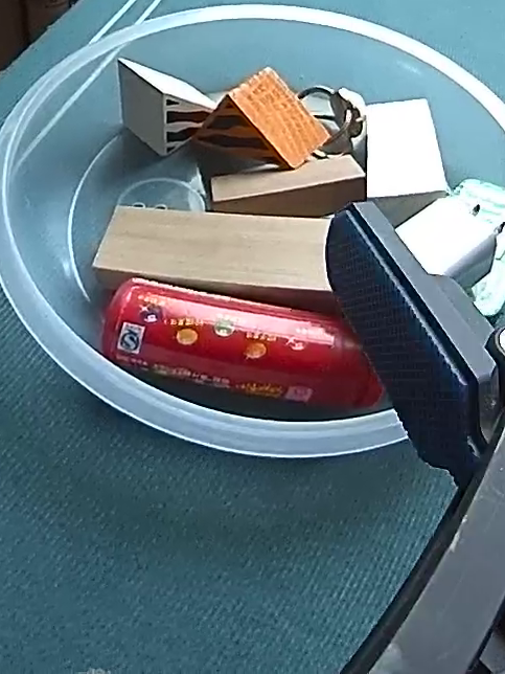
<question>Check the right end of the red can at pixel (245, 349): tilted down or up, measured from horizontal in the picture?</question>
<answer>down</answer>
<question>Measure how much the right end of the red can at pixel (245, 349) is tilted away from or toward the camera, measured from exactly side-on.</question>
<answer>away from the camera by 3 degrees</answer>
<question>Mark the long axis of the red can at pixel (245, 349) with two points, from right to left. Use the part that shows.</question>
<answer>(386, 377) and (106, 311)</answer>
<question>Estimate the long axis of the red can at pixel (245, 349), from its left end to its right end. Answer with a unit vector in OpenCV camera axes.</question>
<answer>x=0.96, y=0.26, z=0.06</answer>
